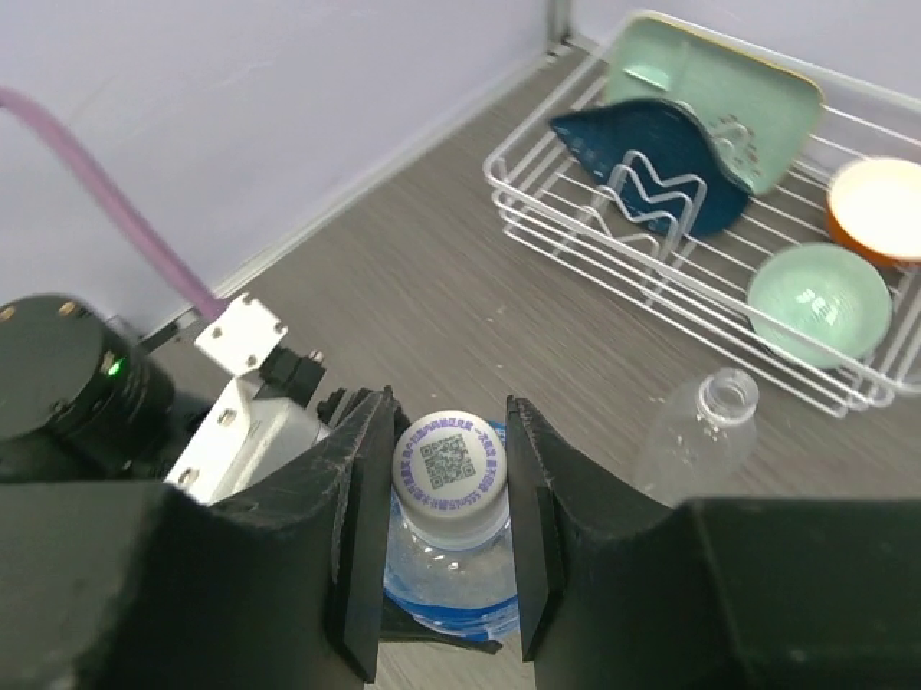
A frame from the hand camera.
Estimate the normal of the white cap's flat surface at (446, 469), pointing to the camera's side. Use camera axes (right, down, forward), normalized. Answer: (0.00, -0.59, -0.81)
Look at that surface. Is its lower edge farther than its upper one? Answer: no
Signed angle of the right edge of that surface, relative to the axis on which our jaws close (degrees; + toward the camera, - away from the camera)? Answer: 0
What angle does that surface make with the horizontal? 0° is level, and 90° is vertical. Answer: 13 degrees
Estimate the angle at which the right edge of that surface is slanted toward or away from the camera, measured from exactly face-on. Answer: 1 degree toward
